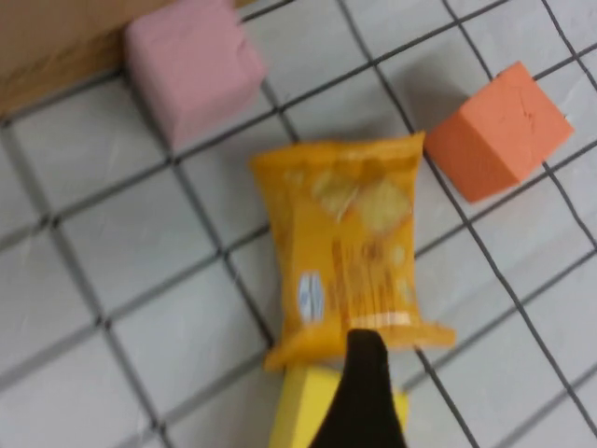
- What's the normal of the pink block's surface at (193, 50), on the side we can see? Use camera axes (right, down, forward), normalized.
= [0.23, -0.21, -0.95]
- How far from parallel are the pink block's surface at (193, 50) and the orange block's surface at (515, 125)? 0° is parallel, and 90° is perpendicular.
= 4°
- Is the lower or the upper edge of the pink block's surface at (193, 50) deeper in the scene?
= the upper edge
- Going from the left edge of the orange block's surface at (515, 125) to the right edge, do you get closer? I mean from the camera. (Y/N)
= N
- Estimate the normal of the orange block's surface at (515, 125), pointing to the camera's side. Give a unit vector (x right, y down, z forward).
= [0.15, -0.23, -0.96]
